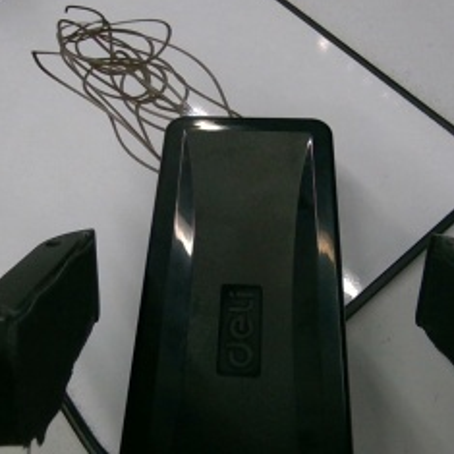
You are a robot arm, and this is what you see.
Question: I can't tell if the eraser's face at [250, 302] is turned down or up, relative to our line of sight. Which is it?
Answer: Up

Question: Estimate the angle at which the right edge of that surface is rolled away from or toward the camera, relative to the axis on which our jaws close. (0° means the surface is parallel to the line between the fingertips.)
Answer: 4° toward

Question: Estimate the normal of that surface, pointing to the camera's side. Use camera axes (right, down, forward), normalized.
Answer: (-0.04, -0.41, -0.91)

